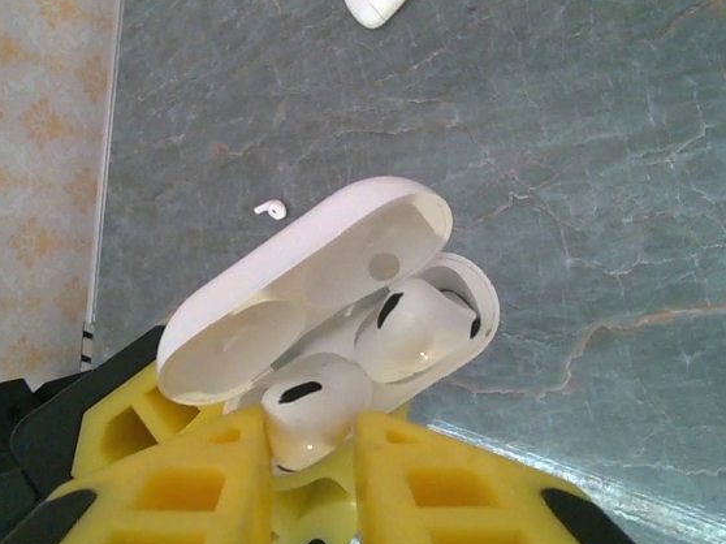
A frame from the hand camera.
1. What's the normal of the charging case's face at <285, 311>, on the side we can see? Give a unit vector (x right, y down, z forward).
[0.39, 0.63, -0.67]
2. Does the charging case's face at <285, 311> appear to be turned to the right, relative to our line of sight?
Yes.
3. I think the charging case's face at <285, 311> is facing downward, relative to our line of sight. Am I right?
Yes.
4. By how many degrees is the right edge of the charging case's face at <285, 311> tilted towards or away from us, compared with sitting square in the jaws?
Away by 19 degrees.
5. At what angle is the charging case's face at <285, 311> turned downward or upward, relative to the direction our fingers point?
Down by 13 degrees.
